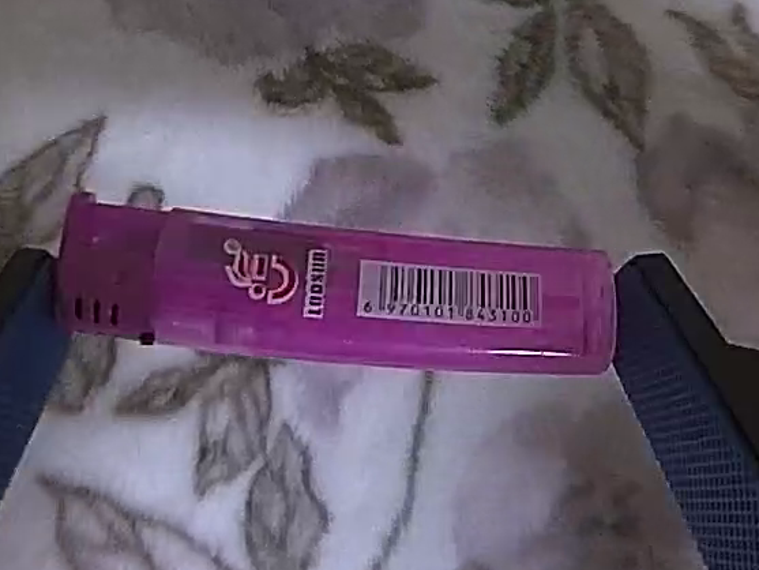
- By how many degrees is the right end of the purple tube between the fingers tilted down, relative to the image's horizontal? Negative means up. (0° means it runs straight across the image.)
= 6
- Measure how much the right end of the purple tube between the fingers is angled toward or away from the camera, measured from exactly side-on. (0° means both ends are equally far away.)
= 1 degree away
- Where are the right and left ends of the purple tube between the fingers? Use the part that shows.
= <616, 318> and <57, 258>
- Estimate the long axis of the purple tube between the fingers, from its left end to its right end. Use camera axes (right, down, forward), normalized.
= x=0.99, y=0.10, z=0.07
